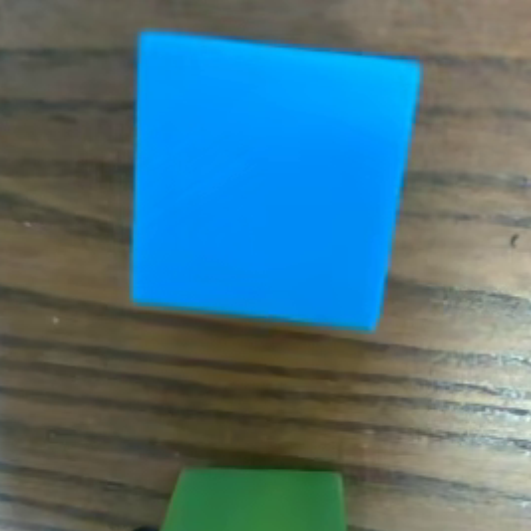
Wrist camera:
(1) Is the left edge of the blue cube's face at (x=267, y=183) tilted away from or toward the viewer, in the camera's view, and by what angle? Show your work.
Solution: Normal (right, down, forward): (-0.07, 0.18, -0.98)
Result: away from the viewer by 4 degrees
